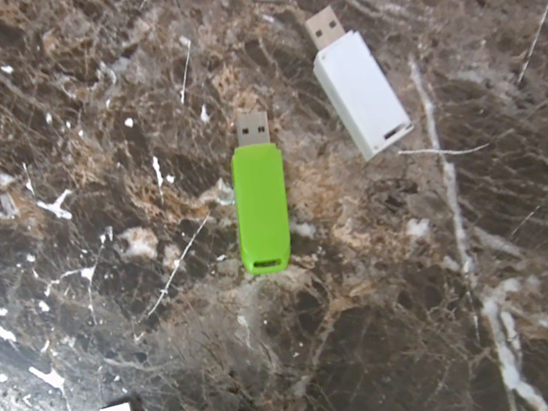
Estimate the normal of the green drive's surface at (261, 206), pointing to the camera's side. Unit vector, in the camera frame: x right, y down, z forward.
[0.17, -0.26, -0.95]
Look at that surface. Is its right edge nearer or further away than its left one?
further away
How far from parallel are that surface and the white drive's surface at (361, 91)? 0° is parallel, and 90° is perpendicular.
0°
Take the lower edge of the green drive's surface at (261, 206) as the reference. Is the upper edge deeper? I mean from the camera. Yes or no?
yes
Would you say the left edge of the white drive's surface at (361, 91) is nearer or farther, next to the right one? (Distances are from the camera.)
nearer
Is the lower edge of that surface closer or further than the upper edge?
closer
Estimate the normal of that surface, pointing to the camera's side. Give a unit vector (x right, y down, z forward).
[0.17, -0.26, -0.95]
